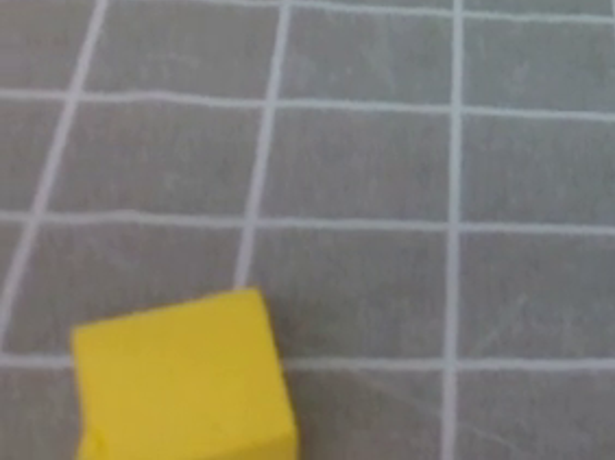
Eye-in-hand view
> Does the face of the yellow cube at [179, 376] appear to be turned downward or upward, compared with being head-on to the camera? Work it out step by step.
Normal (right, down, forward): [0.01, -0.60, -0.80]
Result: upward
